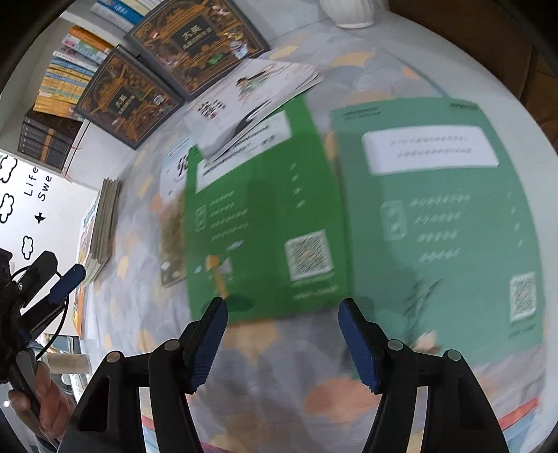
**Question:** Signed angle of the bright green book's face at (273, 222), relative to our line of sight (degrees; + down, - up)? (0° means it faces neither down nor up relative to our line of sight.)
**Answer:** -19

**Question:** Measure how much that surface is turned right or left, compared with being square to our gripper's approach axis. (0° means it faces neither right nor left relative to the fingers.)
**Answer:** 28 degrees left

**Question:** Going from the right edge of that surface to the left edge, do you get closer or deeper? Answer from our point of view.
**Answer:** deeper

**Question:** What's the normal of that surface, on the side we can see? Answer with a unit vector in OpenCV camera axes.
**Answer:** [-0.44, -0.27, -0.86]

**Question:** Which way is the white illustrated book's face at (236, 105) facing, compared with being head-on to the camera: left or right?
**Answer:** left

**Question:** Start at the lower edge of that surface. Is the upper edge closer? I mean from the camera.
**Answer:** no

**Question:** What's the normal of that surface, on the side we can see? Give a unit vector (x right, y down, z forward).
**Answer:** [-0.46, -0.37, -0.81]

